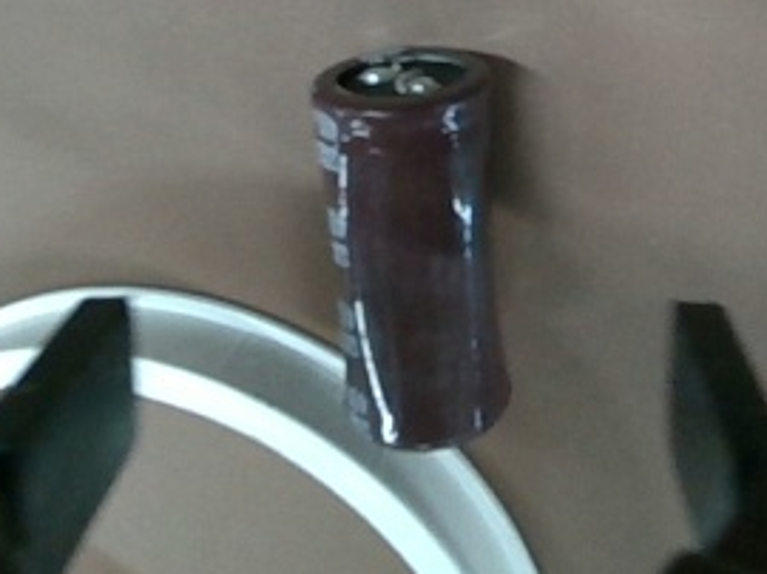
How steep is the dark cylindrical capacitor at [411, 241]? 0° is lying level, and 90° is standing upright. 4°.
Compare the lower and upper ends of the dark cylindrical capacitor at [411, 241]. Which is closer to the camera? Upper.
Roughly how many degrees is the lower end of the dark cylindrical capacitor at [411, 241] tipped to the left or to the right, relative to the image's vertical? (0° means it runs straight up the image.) Right by 5°.
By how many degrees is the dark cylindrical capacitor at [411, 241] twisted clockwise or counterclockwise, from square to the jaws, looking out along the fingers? CCW by 3°.
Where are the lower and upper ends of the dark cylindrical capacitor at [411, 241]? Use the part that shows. [430, 448] and [394, 49]
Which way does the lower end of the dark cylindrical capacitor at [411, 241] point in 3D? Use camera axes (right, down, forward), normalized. [0.10, 0.90, 0.43]
